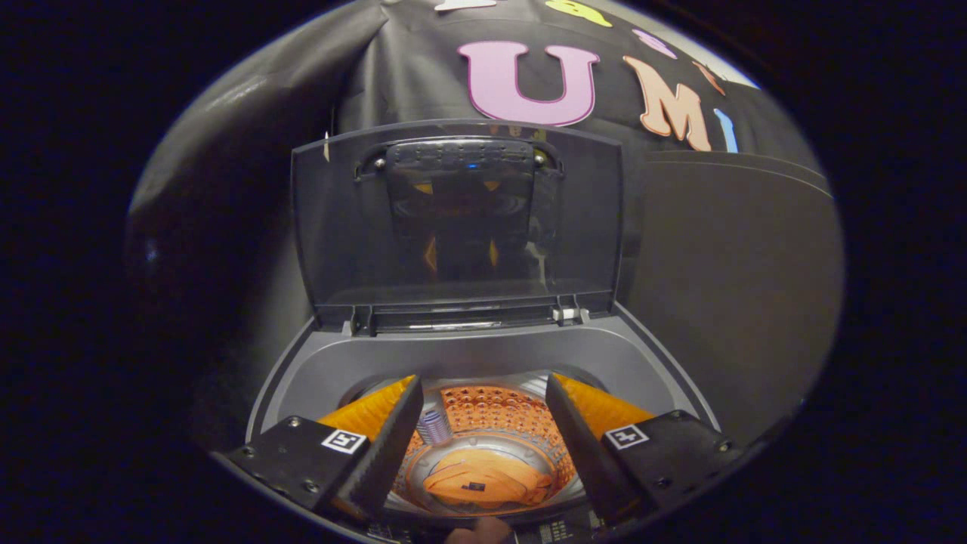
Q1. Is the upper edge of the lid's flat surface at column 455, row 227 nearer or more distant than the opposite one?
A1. Nearer

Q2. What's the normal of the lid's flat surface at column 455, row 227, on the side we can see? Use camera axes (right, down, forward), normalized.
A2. x=0.09, y=0.35, z=-0.93

